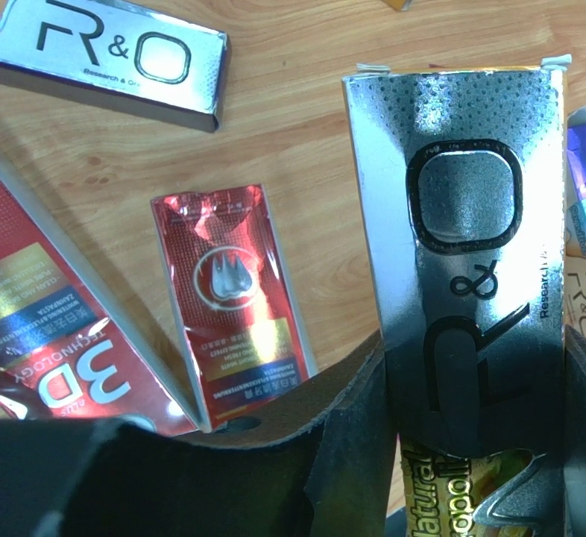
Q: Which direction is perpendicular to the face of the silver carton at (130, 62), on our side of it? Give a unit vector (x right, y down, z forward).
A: x=0.10, y=-0.04, z=-0.99
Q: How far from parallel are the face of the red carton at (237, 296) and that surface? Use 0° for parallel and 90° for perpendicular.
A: 2°
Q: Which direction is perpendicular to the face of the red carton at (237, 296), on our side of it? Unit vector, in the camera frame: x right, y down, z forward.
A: x=0.12, y=-0.01, z=-0.99
